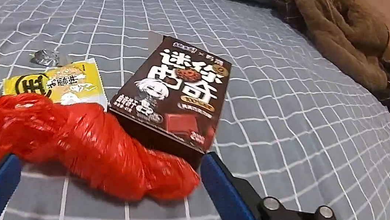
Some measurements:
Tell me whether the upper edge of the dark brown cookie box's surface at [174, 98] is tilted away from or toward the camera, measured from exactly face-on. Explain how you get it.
Normal (right, down, forward): (0.33, -0.67, -0.66)
Result: away
